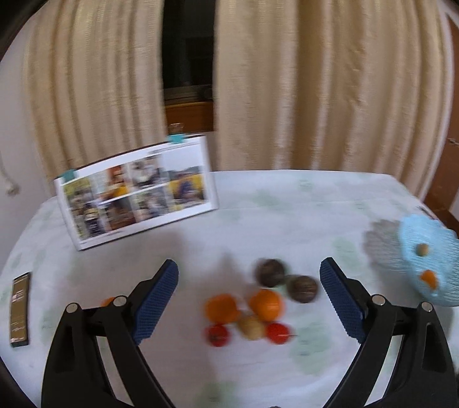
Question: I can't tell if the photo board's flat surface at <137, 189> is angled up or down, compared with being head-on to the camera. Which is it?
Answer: down

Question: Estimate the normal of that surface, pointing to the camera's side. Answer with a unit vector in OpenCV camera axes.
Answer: x=0.39, y=0.25, z=-0.89

